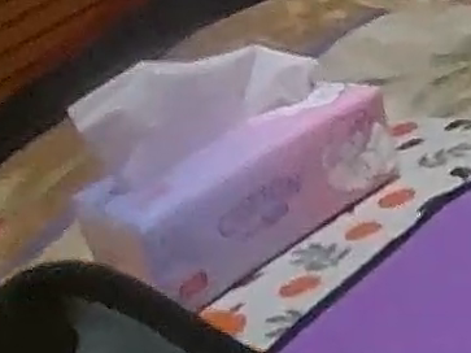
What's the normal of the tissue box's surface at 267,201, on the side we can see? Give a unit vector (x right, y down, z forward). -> [0.52, 0.15, -0.84]
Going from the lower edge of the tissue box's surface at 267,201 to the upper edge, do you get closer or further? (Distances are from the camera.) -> Closer.
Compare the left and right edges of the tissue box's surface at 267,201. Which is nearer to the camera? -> The left edge.
